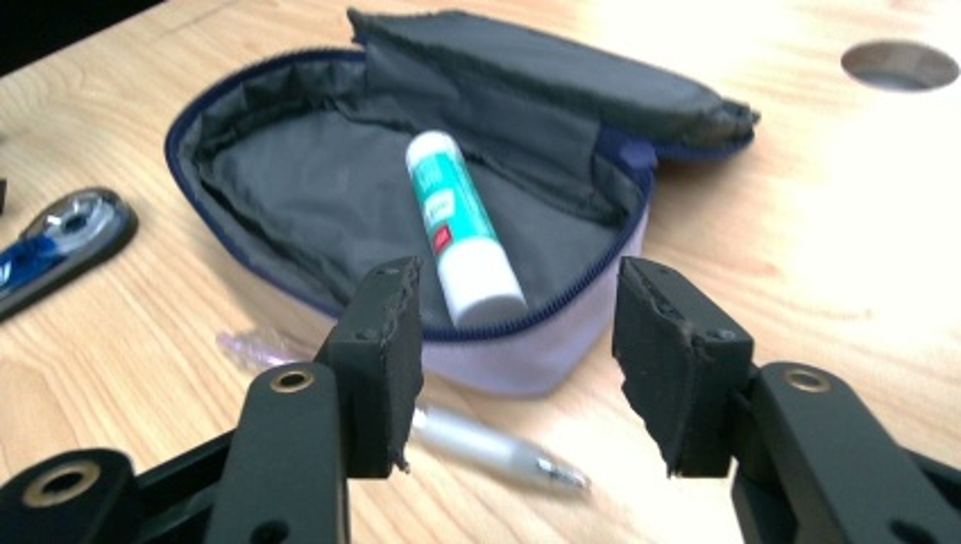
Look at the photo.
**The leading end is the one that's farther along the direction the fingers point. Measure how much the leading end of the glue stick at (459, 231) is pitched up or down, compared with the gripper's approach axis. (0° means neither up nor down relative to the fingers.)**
31 deg up

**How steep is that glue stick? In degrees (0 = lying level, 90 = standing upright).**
0 deg

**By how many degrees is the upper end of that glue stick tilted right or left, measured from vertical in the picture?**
19 deg left

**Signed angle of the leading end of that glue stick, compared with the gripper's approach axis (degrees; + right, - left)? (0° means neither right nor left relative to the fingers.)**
-18

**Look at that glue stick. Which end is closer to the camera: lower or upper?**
lower

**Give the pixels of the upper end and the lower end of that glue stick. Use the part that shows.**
(424, 133) and (492, 326)

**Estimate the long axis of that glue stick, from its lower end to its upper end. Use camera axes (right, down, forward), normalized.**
(-0.27, -0.73, 0.63)

